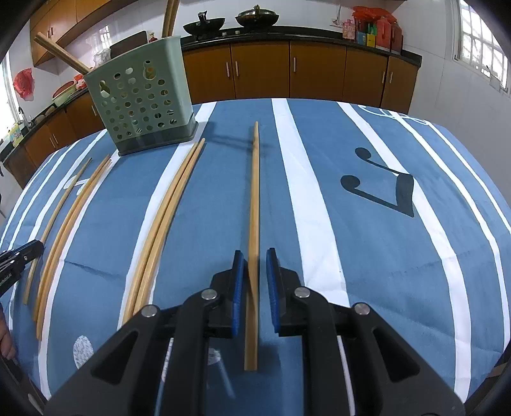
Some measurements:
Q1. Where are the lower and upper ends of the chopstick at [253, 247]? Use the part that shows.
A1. [251, 370] and [256, 121]

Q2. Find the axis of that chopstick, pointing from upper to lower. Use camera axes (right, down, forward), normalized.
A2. x=-0.01, y=0.78, z=-0.63

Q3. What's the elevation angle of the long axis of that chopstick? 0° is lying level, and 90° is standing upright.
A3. 1 degree

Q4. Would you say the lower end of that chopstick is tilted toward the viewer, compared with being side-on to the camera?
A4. yep

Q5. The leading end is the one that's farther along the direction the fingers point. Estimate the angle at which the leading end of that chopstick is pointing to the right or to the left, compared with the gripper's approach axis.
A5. to the right by 1 degree

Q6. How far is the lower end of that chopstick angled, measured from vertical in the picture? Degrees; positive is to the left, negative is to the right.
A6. 1

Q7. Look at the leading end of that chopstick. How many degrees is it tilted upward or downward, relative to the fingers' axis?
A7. upward by 36 degrees

